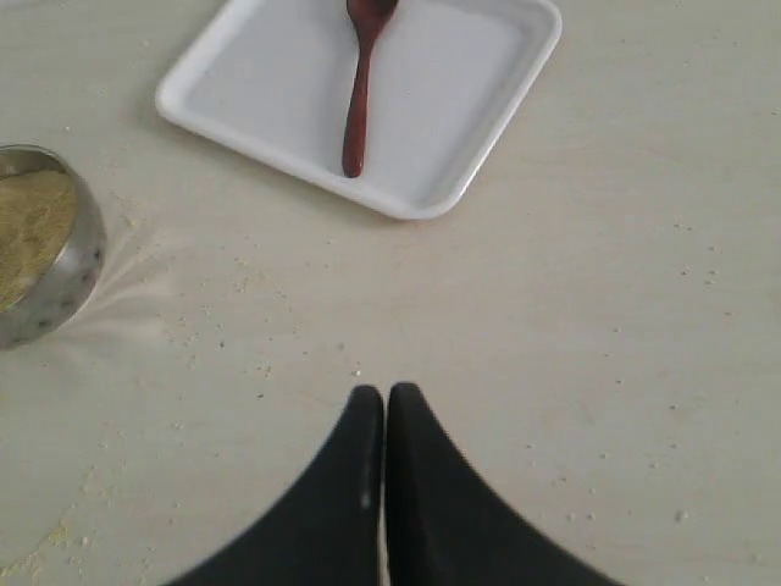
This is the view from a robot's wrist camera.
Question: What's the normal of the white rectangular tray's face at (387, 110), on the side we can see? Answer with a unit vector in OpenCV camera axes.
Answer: [-0.21, -0.40, -0.89]

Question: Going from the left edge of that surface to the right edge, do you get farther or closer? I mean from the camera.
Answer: Closer

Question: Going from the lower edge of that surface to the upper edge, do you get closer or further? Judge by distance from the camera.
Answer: Further

